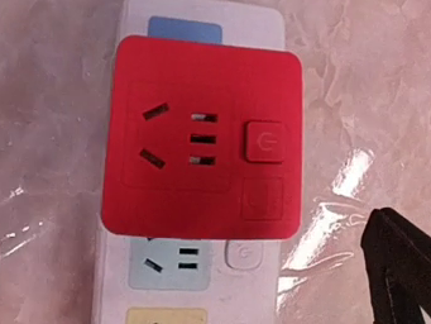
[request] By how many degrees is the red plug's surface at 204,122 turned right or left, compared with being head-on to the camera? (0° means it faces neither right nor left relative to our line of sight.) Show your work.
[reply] Normal (right, down, forward): (0.23, -0.03, -0.97)
Result: right by 12 degrees
